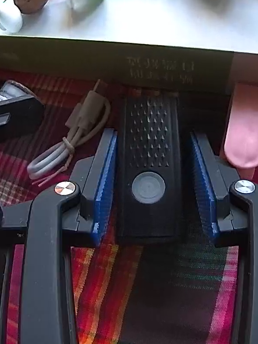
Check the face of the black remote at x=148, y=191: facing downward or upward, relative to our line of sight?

upward

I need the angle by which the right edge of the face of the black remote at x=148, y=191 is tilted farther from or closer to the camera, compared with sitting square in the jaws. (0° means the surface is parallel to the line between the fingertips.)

2 degrees closer to the camera

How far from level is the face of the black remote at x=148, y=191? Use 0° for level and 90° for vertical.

6 degrees

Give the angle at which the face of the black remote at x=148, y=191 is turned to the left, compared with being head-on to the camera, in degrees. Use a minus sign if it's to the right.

3

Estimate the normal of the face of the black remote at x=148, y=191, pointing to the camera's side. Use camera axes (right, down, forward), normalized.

[-0.11, -0.21, -0.97]

